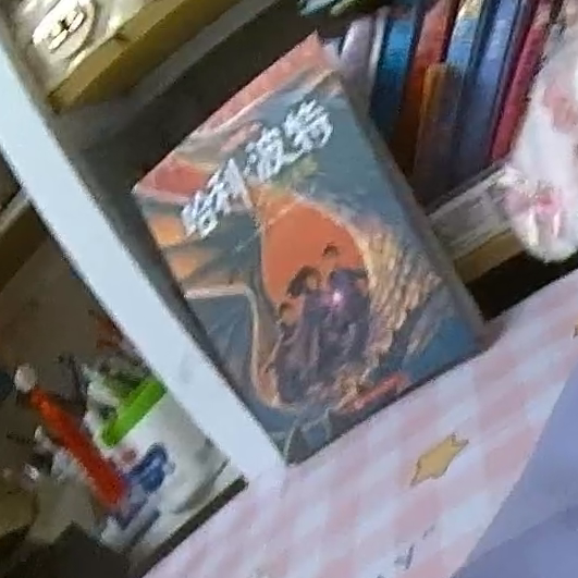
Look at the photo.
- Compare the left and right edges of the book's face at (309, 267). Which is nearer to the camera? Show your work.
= Normal (right, down, forward): (-0.45, 0.20, -0.87)
Result: Right
